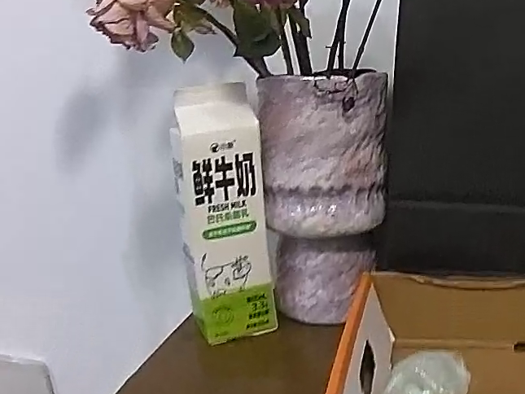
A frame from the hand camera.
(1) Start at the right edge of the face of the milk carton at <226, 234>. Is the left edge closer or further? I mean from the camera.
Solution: Closer
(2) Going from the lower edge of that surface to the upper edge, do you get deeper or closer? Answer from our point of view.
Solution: Closer
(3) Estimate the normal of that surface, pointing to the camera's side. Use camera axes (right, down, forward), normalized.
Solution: [0.27, 0.18, -0.94]
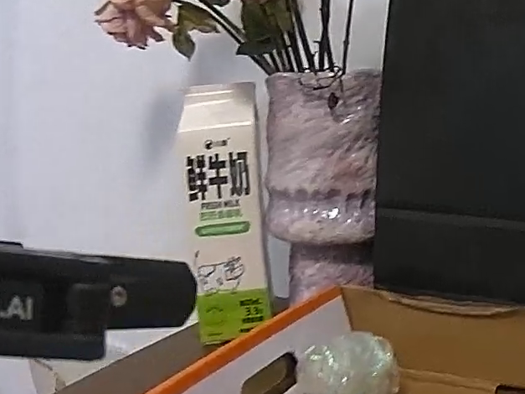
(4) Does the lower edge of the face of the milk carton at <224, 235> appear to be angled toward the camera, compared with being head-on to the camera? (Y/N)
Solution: N
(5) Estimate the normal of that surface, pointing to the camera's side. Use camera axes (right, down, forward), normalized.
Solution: [-0.08, 0.14, -0.99]
